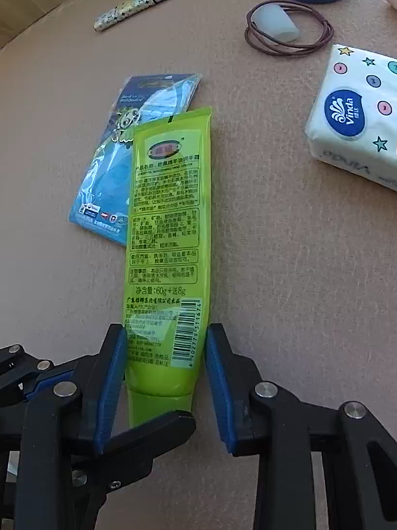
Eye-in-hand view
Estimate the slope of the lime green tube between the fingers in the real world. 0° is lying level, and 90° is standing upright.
1 degree.
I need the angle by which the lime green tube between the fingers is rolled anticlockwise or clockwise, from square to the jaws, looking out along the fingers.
2 degrees clockwise.
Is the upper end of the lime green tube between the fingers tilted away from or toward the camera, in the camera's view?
Away.
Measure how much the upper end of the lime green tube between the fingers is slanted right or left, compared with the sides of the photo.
2 degrees right.
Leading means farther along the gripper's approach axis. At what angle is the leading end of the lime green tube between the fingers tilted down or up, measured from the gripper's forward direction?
65 degrees up.
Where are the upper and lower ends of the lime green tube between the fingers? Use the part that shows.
(x=173, y=105) and (x=160, y=428)
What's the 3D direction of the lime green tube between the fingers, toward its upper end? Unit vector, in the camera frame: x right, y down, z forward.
(0.02, -0.99, 0.15)
